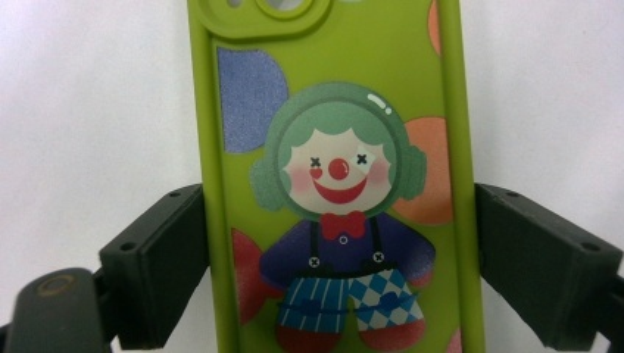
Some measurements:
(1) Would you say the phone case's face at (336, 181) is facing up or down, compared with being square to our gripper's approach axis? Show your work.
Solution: Normal (right, down, forward): x=-0.04, y=0.04, z=-1.00
Fingers: x=0.00, y=-0.30, z=0.95
Result: Up.
